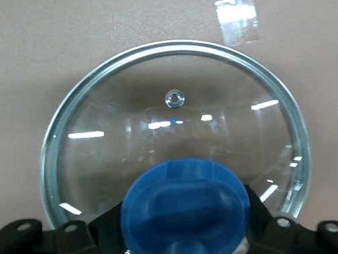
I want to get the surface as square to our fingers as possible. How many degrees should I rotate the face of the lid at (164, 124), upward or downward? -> turn it up by 1°
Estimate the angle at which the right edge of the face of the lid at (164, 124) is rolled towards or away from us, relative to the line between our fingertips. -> away by 7°
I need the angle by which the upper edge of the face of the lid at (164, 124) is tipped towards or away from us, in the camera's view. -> towards by 13°
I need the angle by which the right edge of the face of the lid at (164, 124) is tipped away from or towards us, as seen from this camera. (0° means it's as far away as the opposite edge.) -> towards by 4°
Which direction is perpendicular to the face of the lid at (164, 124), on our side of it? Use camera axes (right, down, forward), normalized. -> (-0.04, 0.23, -0.97)
